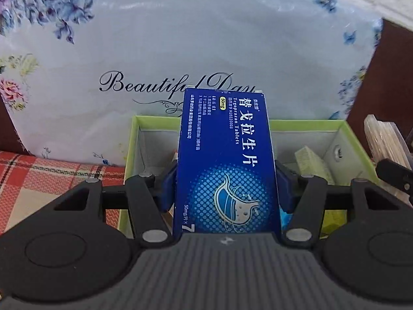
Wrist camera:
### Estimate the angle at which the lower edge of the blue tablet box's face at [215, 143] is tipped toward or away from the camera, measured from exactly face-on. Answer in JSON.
{"direction": "toward", "degrees": 32}

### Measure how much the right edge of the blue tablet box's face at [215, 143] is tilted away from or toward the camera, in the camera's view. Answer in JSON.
{"direction": "away", "degrees": 3}

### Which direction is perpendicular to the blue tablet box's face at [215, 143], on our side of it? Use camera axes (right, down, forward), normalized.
(0.01, -0.48, -0.88)

